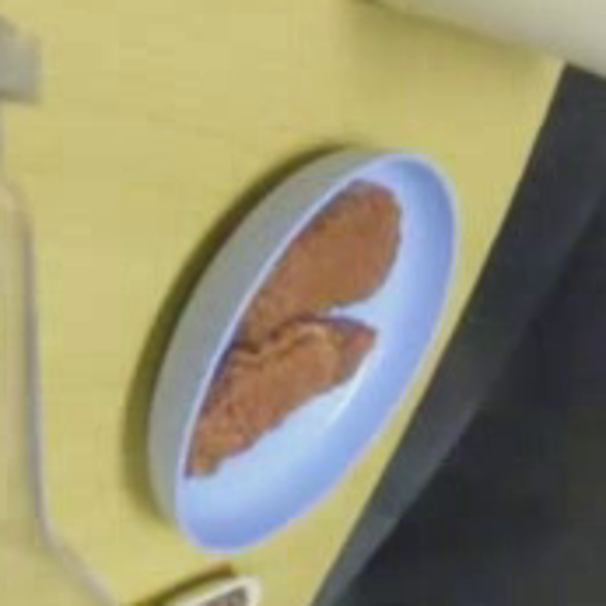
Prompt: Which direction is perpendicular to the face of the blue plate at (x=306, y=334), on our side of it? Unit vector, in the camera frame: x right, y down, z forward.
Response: [0.79, 0.41, -0.45]

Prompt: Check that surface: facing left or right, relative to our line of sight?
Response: Right

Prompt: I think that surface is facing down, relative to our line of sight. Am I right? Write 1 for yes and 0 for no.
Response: 1

